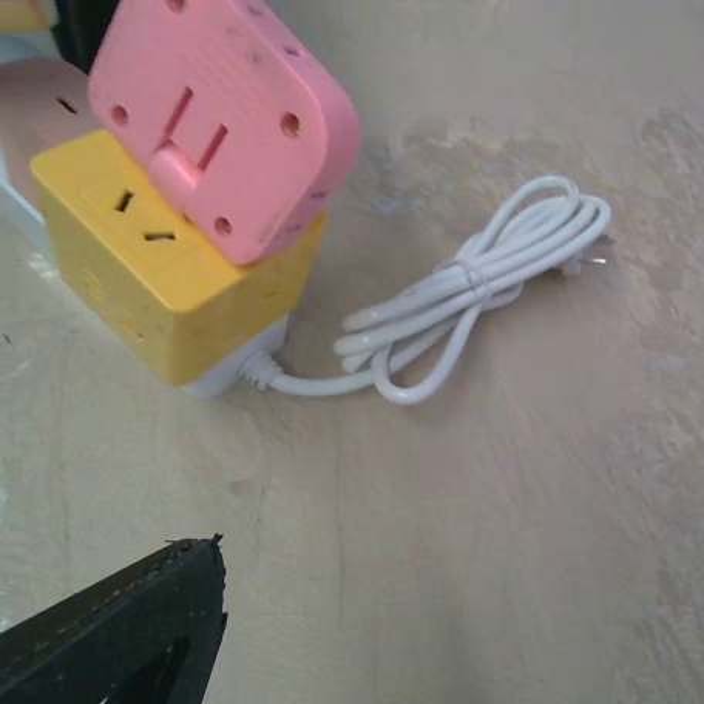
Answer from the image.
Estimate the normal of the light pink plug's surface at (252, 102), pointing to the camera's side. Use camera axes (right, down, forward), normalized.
x=-0.52, y=0.33, z=-0.78
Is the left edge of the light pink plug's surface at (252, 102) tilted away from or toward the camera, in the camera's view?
Away.
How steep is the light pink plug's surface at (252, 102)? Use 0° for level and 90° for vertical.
64°.
